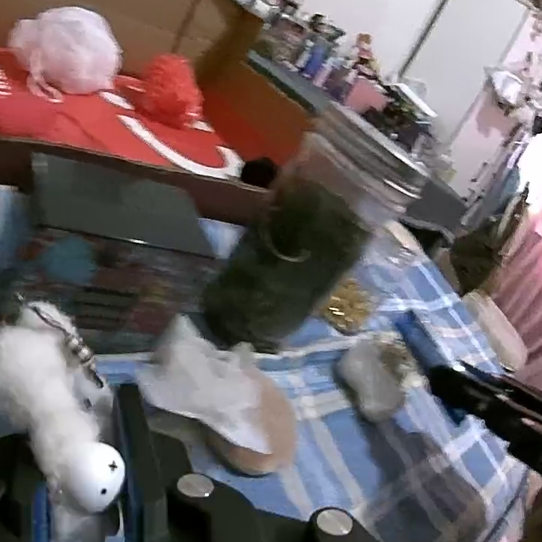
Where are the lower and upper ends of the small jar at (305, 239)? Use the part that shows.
(223, 344) and (380, 130)
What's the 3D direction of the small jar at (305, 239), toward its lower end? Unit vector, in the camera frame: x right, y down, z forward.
x=-0.57, y=0.73, z=0.39
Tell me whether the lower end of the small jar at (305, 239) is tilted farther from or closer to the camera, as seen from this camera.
Farther from the camera
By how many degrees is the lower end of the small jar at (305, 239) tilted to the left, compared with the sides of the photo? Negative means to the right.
36
